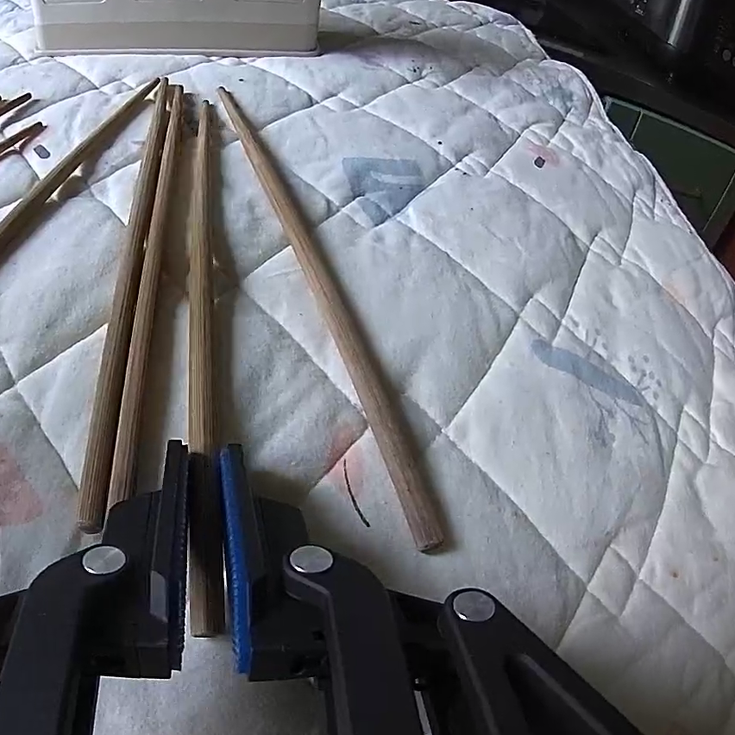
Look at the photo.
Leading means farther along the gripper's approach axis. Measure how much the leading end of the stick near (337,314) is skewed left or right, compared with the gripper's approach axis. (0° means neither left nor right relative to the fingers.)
left by 14°
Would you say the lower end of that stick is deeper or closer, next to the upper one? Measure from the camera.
closer
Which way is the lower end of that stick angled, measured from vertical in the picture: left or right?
right
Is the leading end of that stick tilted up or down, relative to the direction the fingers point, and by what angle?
up by 36°
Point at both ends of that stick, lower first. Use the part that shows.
(434,548) and (220,88)
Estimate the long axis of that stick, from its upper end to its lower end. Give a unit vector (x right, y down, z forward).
[0.37, 0.80, -0.46]
